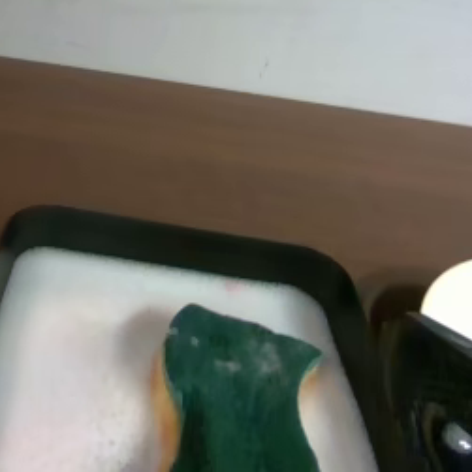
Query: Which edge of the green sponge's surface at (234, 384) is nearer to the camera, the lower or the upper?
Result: the lower edge
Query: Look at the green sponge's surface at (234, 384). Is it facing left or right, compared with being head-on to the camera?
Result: right
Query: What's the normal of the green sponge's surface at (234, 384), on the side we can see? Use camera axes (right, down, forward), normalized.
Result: x=0.28, y=-0.73, z=-0.63
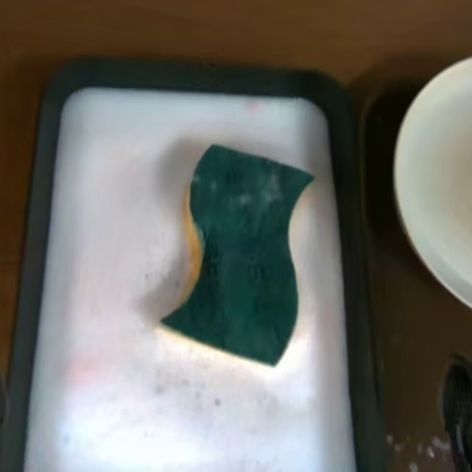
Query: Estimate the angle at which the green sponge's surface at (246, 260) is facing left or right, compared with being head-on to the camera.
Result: 10° right
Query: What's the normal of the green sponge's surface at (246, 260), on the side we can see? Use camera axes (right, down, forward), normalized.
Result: x=0.15, y=-0.24, z=-0.96
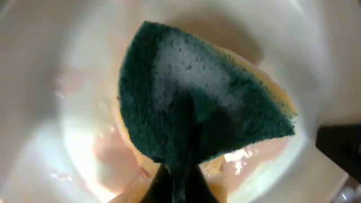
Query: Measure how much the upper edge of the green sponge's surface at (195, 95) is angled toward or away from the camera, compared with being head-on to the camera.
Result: 2° toward the camera
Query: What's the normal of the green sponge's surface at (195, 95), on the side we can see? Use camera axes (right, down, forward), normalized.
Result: x=-0.02, y=0.07, z=-1.00
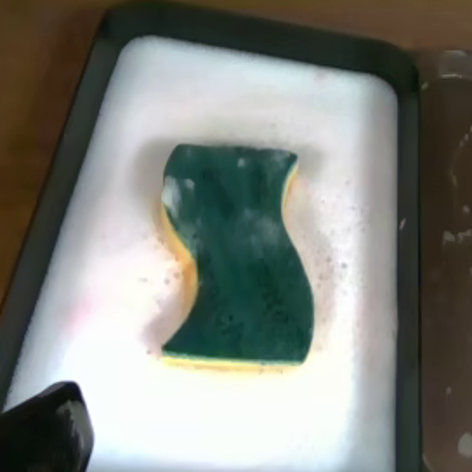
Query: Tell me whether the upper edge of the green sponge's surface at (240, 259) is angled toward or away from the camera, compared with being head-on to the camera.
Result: away from the camera
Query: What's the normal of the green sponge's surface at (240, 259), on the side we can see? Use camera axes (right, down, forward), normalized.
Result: x=0.03, y=-0.41, z=-0.91
